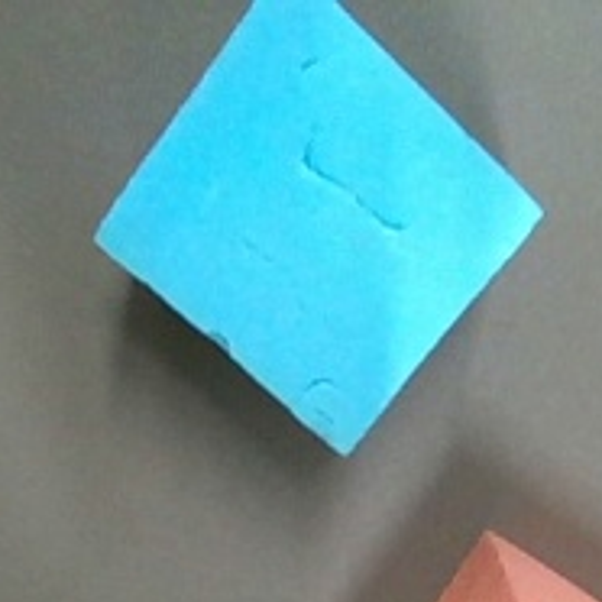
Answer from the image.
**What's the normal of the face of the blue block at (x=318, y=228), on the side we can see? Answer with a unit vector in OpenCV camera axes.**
[-0.04, 0.08, -1.00]

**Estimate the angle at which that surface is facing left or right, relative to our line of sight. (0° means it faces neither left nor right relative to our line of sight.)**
left by 2 degrees

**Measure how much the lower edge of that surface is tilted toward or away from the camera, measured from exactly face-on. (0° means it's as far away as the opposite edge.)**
away by 2 degrees

